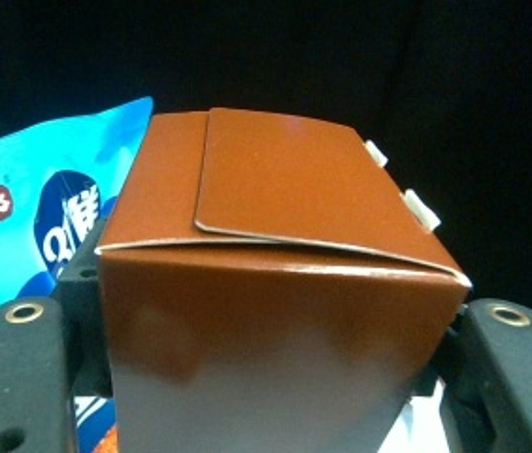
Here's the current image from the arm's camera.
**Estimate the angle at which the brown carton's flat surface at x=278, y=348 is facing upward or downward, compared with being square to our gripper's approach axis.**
15° downward.

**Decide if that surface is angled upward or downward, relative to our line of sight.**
Downward.

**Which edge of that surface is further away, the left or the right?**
The right edge.

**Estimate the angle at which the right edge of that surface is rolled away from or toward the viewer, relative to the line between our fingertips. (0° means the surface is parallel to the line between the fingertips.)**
1° toward the viewer.

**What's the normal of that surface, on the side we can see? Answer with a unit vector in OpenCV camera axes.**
[0.12, 0.53, -0.84]

